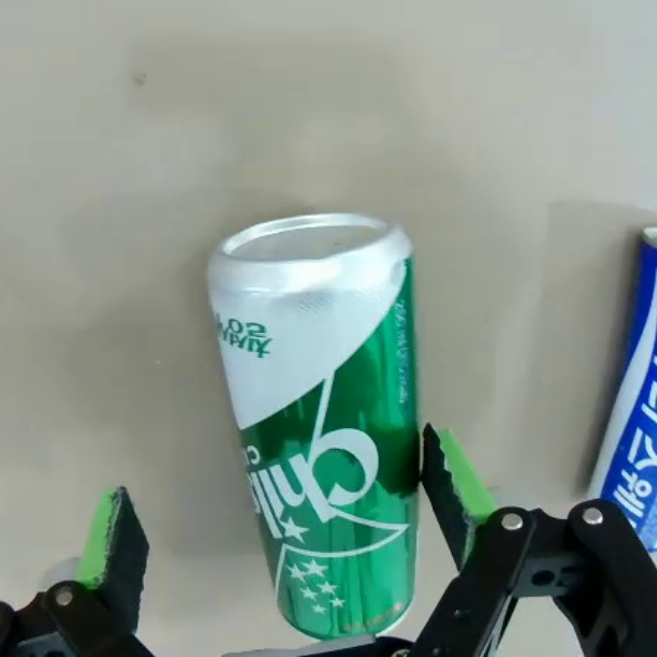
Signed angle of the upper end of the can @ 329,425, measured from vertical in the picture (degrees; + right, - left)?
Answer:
-7
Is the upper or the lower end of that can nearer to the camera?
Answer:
upper
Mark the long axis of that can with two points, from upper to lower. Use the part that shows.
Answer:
300,216 and 350,635
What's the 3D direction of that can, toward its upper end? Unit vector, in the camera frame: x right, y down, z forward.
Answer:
x=-0.12, y=-0.91, z=-0.39
